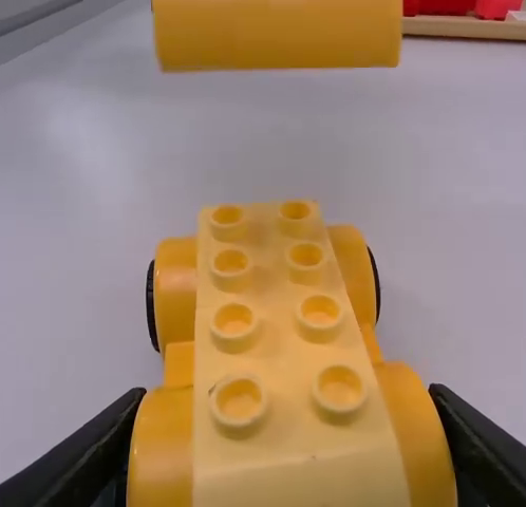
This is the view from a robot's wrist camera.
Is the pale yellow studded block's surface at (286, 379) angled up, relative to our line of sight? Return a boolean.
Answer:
True
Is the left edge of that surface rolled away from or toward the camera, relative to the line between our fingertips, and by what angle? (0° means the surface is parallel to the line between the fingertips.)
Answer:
2 deg toward the camera
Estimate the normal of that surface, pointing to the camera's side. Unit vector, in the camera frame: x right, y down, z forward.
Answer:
x=-0.03, y=-0.74, z=-0.67
